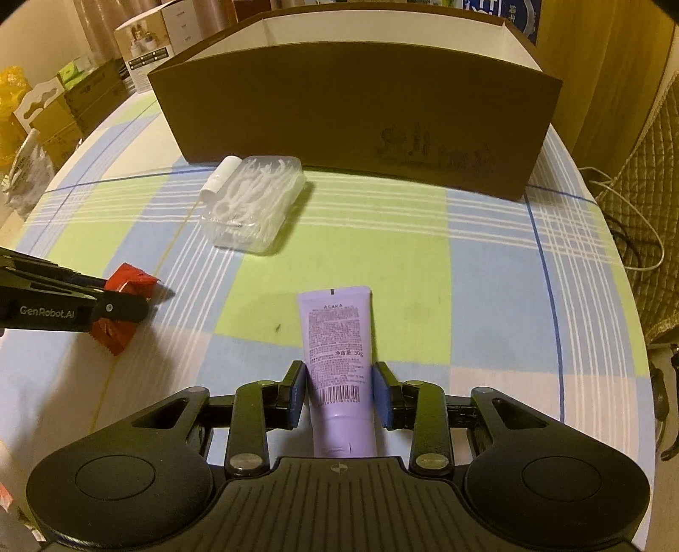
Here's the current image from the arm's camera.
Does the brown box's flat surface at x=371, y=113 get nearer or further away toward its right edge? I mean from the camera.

Nearer

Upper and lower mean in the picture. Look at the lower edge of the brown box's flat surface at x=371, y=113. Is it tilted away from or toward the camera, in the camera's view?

Away

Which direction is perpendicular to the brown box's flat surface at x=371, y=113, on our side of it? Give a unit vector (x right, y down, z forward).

x=-0.28, y=0.82, z=-0.50

